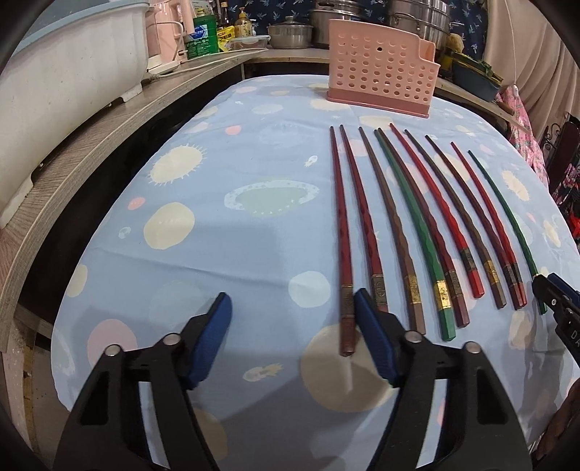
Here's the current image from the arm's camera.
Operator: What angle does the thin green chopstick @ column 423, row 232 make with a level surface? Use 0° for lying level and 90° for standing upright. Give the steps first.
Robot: Ends: upper column 375, row 130; lower column 450, row 340
Axis, lower to upper (right, down, forward): [0.04, -0.80, 0.60]
Up: [-0.03, -0.60, -0.80]
Result: 0 degrees
